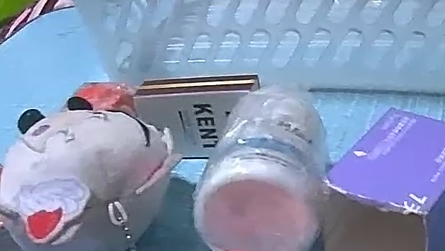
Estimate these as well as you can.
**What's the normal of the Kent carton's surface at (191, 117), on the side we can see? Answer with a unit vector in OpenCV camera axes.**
(-0.20, 0.56, -0.81)

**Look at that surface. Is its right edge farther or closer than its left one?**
Closer

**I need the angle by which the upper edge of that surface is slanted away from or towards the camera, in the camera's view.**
Towards the camera by 34 degrees

